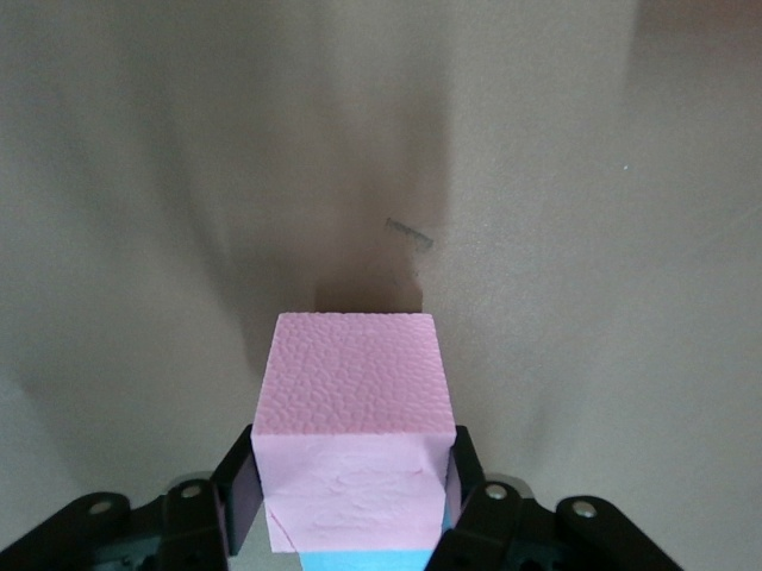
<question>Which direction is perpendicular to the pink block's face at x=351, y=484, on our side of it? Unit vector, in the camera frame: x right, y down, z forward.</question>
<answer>x=0.04, y=0.43, z=-0.90</answer>
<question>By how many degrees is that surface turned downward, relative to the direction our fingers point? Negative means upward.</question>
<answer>21</answer>
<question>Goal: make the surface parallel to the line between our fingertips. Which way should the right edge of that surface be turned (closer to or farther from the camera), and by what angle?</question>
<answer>Turn it closer to the camera by 3°</answer>
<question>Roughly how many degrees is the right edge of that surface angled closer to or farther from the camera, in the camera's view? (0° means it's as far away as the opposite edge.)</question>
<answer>0°</answer>
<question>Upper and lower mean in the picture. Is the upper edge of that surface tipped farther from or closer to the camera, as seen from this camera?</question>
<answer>Closer</answer>
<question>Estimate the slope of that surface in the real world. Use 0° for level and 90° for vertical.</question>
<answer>4°</answer>
